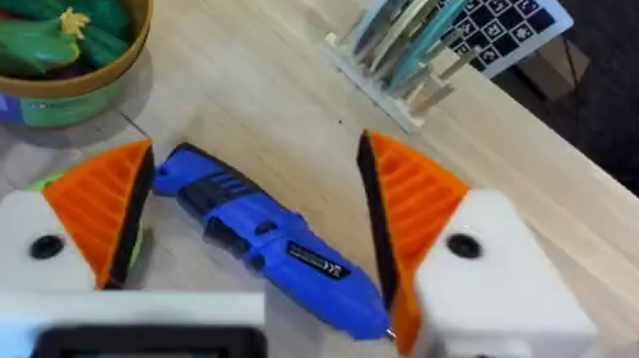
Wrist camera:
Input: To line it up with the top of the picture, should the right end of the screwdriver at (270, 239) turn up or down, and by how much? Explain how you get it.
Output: Ends: right (384, 334); left (168, 154)
Result: Turn it 40 degrees up
